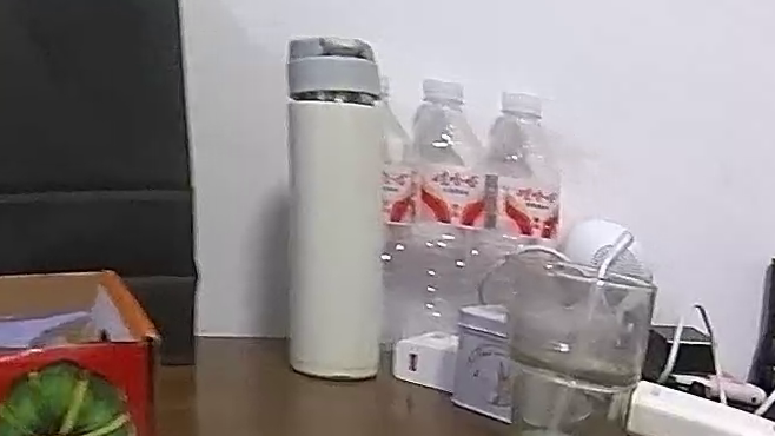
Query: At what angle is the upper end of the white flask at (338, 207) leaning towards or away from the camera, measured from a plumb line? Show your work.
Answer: Ends: upper (330, 38); lower (336, 378)
Axis, lower to upper (right, down, forward): x=0.04, y=-1.00, z=-0.04
Up: x=0.06, y=-1.00, z=-0.06
Result: 1° away
